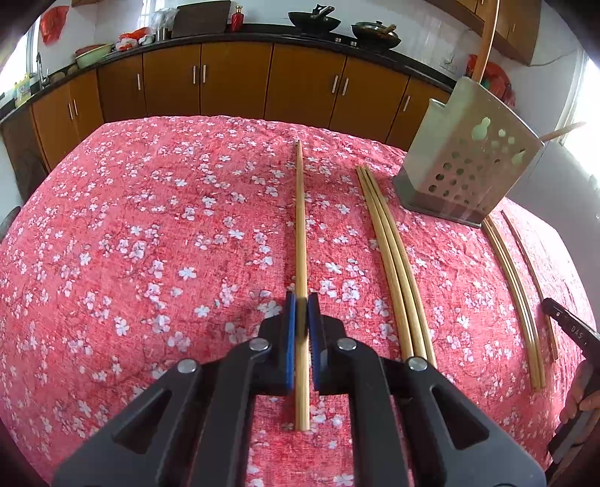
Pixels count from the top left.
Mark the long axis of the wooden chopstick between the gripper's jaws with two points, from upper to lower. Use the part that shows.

[299, 140] and [302, 430]

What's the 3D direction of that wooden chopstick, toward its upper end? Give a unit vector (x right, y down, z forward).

[-0.01, -0.78, 0.62]

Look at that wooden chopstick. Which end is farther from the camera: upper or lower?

Upper.

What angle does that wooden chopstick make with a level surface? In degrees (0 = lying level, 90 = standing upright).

0 degrees.

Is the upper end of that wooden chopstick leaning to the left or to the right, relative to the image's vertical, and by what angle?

1 degree left.

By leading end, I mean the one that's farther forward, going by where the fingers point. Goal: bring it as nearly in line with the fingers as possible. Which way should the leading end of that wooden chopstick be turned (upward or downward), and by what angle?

Turn it 36 degrees down.

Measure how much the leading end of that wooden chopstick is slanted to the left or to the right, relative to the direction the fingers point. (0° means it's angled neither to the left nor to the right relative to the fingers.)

0 degrees.

